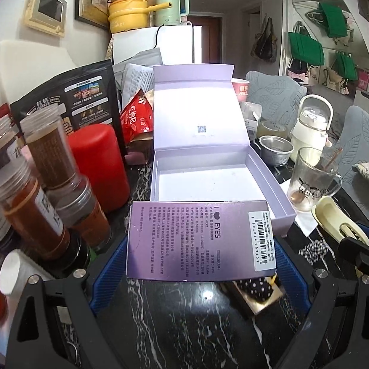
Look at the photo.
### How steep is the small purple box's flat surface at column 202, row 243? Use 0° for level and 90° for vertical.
22°

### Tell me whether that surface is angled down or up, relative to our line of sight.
Up

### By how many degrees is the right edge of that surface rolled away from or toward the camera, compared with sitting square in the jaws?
0°

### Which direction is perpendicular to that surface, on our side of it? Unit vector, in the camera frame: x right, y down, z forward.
x=-0.06, y=-0.45, z=-0.89

